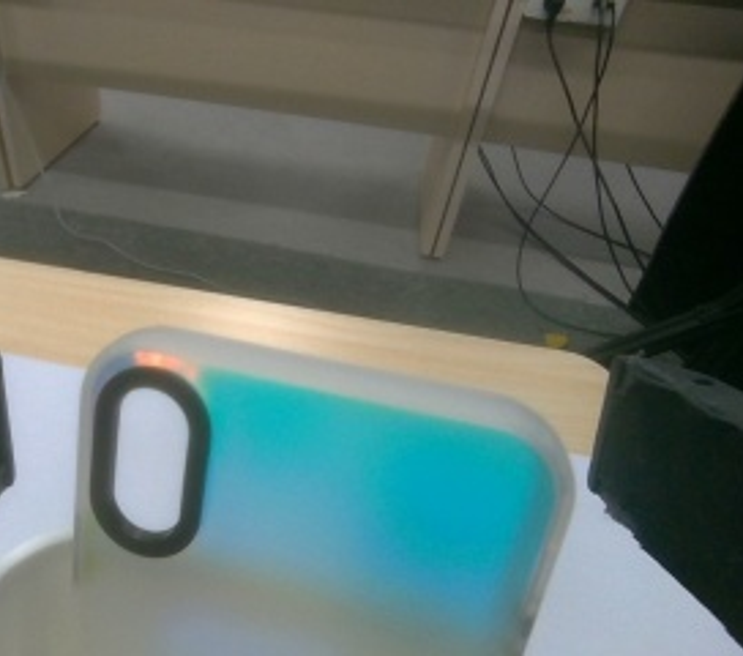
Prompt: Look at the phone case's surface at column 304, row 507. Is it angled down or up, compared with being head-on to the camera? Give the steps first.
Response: Normal (right, down, forward): x=0.01, y=0.30, z=-0.95
Result: down

